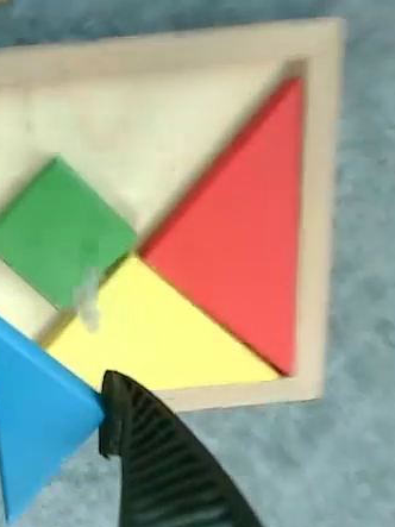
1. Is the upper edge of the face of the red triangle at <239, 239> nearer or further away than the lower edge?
Nearer.
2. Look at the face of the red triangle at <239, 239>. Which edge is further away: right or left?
Right.
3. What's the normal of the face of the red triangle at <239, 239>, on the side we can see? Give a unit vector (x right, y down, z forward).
x=0.27, y=0.25, z=-0.93
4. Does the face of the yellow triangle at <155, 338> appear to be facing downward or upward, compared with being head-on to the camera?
Down.
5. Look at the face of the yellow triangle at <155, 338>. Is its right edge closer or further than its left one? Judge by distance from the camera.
Further.
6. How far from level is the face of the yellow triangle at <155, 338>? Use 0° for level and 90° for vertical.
1°.
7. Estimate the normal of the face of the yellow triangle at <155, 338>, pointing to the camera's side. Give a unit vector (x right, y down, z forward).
x=0.27, y=0.26, z=-0.93
